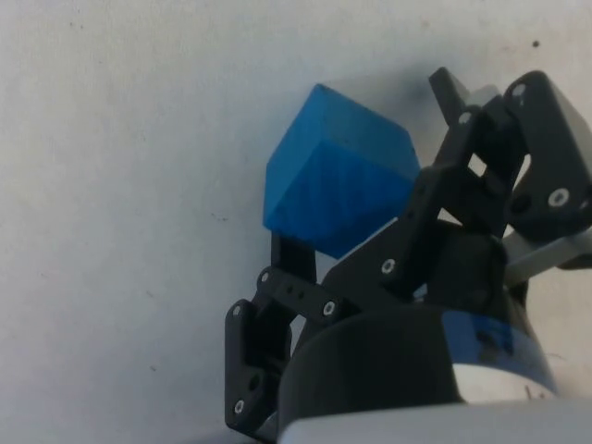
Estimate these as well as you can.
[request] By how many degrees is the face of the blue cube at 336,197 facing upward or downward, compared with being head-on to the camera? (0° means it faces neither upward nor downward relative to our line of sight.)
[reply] 34 degrees down
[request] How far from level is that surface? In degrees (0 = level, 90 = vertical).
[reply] 2 degrees
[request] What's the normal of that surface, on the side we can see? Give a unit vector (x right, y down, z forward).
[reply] x=-0.02, y=0.59, z=-0.81
